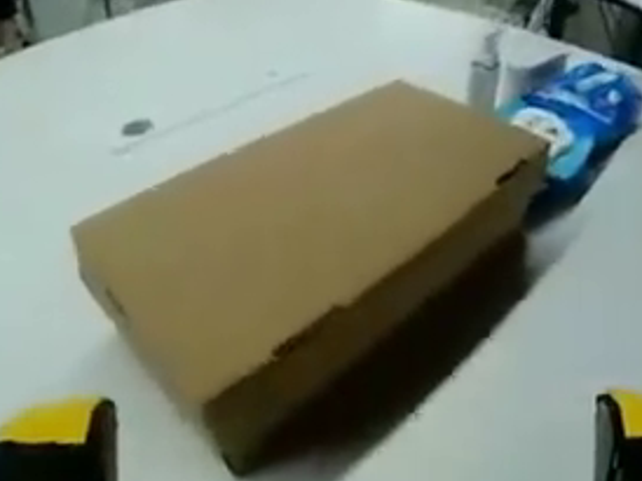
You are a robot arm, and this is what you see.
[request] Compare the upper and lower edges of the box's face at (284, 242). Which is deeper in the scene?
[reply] the upper edge
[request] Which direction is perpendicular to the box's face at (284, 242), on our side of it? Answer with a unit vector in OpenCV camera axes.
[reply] [-0.03, -0.74, -0.68]
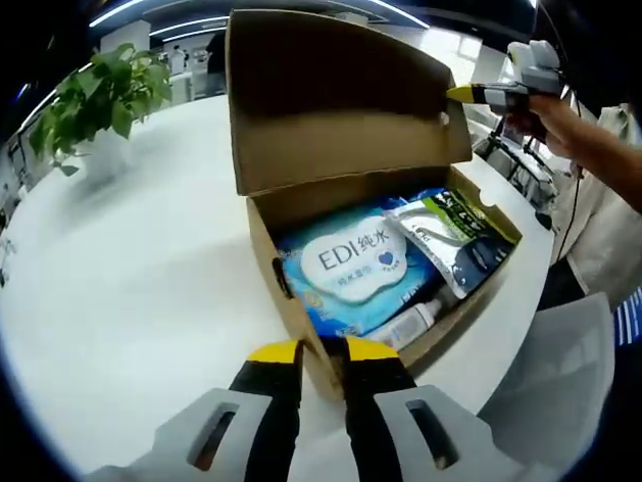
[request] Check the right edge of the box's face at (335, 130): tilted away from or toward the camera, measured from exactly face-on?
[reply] away from the camera
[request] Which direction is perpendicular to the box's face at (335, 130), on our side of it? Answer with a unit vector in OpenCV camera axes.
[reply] [0.43, 0.29, -0.85]
